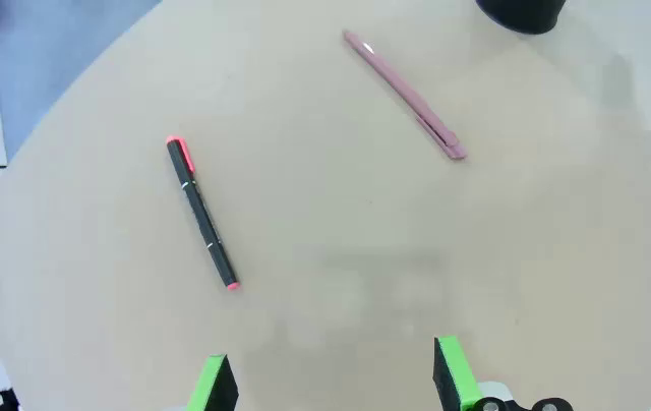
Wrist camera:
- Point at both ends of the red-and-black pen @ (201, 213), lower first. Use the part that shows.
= (233, 289) and (172, 135)
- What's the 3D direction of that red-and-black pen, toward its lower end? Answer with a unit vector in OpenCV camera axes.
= [0.44, 0.85, -0.27]
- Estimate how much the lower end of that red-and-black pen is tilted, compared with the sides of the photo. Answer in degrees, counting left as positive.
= -22
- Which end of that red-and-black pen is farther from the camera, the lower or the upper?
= Upper
